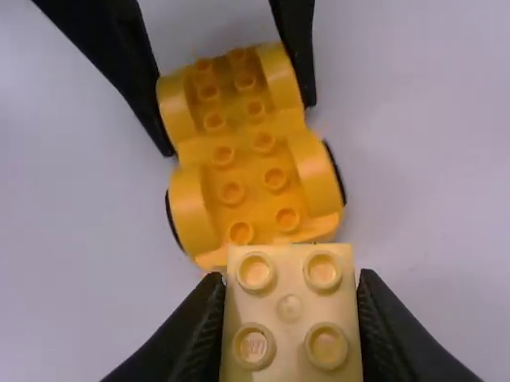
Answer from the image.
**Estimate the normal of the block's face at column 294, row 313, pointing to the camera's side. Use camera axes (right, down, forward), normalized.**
[-0.14, -0.46, -0.88]

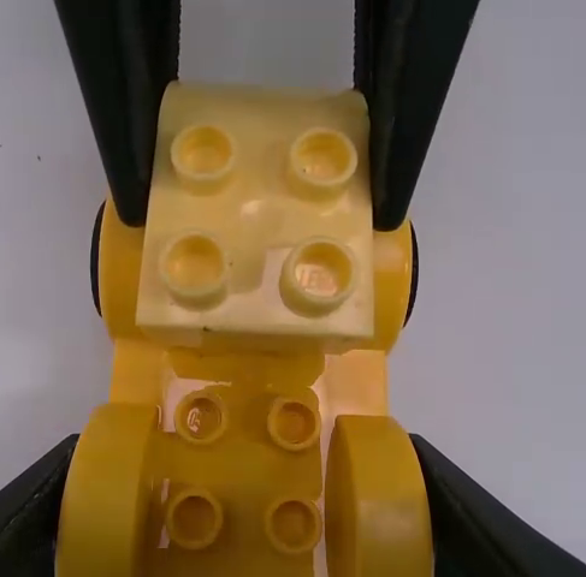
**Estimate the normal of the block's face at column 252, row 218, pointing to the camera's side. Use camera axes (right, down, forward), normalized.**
[0.14, -0.26, -0.95]

